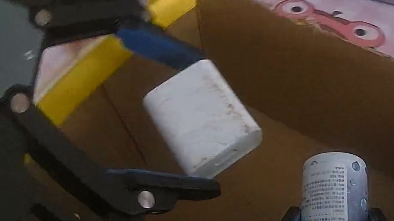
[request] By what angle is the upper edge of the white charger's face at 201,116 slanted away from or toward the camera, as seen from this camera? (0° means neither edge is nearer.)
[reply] 25° away from the camera
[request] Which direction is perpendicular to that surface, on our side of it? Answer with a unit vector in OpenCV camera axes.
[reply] [-0.20, -0.43, -0.88]
